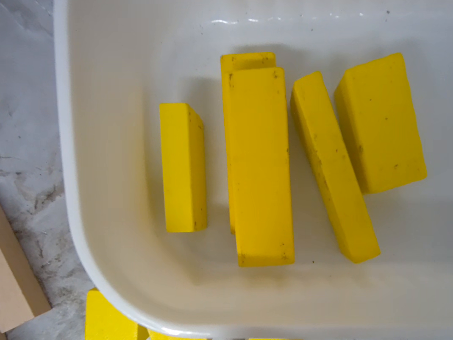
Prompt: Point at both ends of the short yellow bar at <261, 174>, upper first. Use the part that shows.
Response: <256, 68> and <266, 266>

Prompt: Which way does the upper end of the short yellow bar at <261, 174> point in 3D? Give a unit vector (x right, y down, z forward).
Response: (-0.06, -0.99, 0.14)

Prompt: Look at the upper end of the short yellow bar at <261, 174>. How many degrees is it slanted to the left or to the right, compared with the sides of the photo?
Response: 3 degrees left

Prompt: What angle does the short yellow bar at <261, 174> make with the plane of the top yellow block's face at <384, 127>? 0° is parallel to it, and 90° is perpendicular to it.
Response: 1 degree

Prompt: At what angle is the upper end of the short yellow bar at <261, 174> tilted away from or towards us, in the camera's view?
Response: 8 degrees away

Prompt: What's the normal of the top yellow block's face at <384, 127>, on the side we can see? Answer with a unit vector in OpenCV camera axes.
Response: (-0.17, -0.12, -0.98)

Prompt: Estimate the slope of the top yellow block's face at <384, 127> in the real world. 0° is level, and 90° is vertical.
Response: 1 degree

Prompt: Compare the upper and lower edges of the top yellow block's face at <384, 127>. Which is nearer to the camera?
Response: Lower

